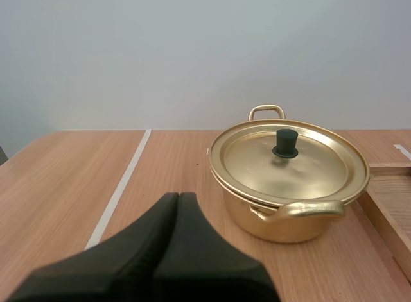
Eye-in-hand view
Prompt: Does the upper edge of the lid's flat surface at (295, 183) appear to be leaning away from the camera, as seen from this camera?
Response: Yes

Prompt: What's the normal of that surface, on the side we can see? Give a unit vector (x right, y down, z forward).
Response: (-0.05, -0.84, -0.55)

